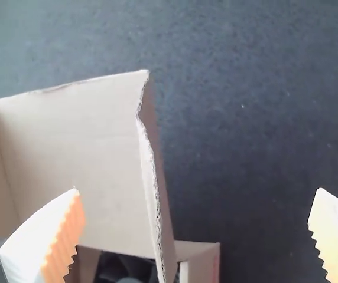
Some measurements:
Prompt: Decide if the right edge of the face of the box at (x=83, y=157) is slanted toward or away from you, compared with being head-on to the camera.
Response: Toward.

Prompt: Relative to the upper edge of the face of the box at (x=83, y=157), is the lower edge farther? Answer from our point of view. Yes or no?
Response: Yes.

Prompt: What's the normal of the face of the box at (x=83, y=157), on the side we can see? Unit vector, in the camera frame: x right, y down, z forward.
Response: x=-0.38, y=0.13, z=-0.92

